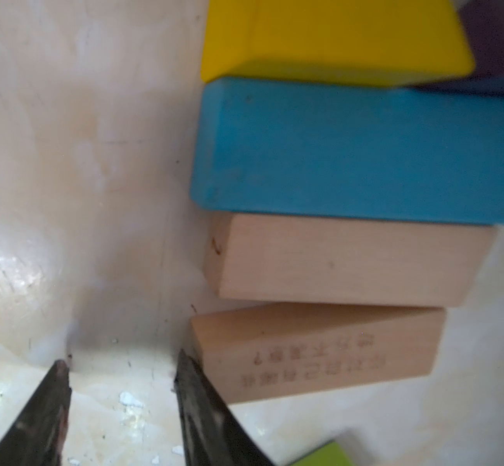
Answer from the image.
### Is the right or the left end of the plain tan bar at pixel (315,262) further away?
Right.

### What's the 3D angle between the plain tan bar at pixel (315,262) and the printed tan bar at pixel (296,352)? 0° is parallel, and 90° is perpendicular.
8°.

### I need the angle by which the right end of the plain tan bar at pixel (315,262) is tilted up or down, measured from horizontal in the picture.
Down by 2°.

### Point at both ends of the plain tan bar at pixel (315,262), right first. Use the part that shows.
(502,268) and (204,258)

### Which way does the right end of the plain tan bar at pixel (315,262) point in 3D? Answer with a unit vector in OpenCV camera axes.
(0.88, 0.03, 0.48)

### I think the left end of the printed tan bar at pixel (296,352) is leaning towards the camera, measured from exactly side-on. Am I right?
Yes.

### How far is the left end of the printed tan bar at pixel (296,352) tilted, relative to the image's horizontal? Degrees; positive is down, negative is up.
5

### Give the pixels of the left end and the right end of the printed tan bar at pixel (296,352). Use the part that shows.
(185,361) and (462,339)

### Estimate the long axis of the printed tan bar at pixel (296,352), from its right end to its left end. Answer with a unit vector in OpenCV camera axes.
(-0.91, 0.09, -0.42)

